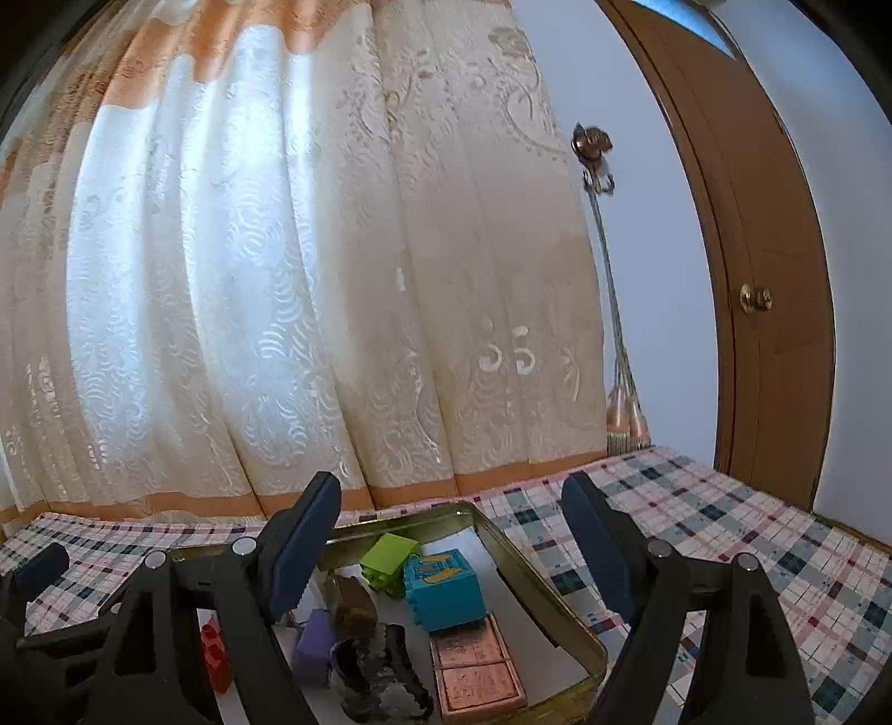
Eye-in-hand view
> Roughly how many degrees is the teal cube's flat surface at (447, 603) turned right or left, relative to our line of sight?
15 deg right
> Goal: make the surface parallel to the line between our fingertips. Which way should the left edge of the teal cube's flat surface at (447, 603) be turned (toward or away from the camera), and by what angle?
turn it 14 deg away from the camera
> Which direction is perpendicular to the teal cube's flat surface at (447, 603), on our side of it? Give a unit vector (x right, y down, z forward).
x=0.23, y=-0.31, z=-0.92
